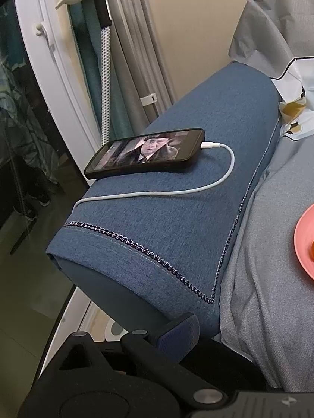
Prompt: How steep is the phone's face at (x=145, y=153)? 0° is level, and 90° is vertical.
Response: 7°

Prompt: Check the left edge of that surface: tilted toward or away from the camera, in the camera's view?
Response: away

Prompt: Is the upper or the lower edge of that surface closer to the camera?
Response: lower

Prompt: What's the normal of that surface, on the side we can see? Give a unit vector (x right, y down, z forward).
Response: [-0.34, -0.69, -0.64]

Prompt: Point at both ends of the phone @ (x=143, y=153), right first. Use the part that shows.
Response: (x=205, y=145) and (x=83, y=166)

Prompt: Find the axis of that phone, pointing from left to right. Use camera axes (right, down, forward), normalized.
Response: [0.91, -0.08, -0.40]

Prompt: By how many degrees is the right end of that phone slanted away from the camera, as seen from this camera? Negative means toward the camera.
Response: -27

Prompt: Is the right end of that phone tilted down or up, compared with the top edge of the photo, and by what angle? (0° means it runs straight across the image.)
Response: 10° up

